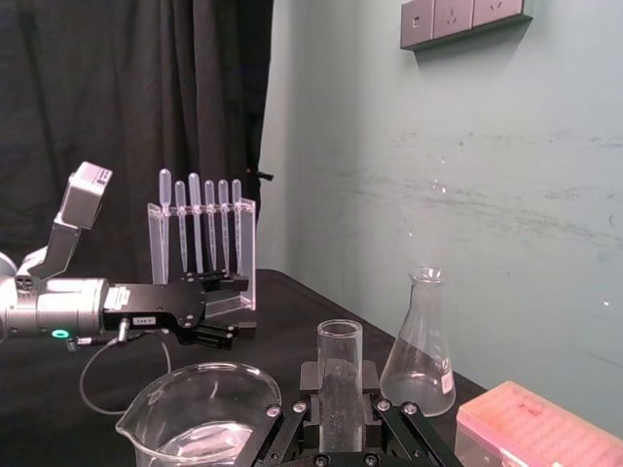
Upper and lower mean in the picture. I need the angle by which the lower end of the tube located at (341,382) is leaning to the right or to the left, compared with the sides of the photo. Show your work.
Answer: Ends: lower (341,452); upper (341,319)
Result: 0 degrees
